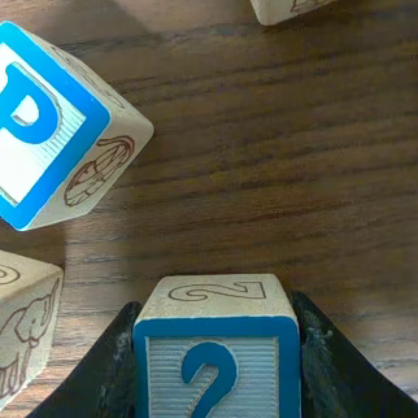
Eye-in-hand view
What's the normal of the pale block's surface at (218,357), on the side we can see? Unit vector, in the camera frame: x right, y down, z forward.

(-0.02, 0.06, -1.00)

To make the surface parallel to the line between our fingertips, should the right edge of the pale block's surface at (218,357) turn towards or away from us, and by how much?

turn it 1 degree away from us

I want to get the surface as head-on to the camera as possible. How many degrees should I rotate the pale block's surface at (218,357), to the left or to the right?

0 degrees

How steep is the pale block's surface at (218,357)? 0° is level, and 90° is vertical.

7 degrees

